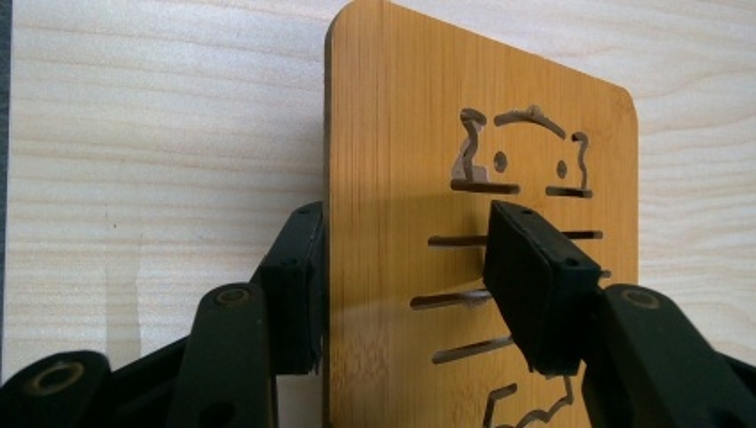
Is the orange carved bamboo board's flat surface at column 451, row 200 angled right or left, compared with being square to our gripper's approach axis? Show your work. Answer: Normal (right, down, forward): [0.47, -0.01, -0.88]
Fingers: [0.00, -0.30, 0.95]
Result: right
